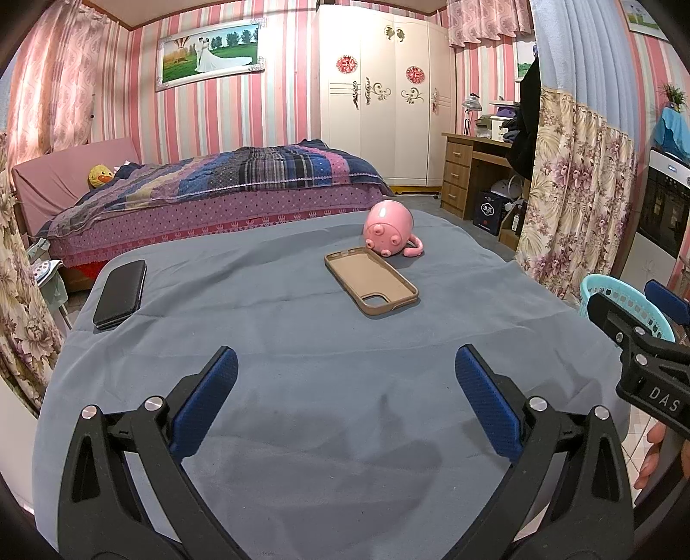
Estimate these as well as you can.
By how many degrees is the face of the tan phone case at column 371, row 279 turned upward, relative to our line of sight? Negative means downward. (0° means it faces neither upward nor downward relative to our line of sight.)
57

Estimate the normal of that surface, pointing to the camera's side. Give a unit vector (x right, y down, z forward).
(-0.02, -0.83, -0.55)

